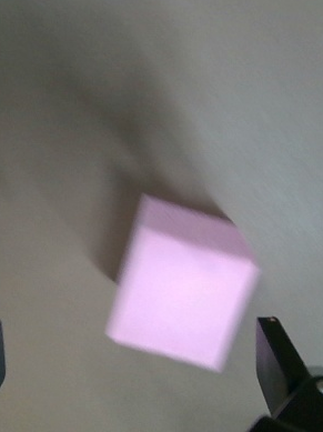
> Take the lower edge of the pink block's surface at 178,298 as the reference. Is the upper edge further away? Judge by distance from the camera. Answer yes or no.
No
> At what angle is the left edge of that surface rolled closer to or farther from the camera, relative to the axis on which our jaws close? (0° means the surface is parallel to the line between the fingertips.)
Farther by 1°
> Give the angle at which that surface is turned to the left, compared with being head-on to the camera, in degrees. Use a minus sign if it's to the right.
-2
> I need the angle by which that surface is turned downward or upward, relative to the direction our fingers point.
Down by 6°
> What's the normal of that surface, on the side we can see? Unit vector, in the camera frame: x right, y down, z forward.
[0.00, 0.32, -0.95]
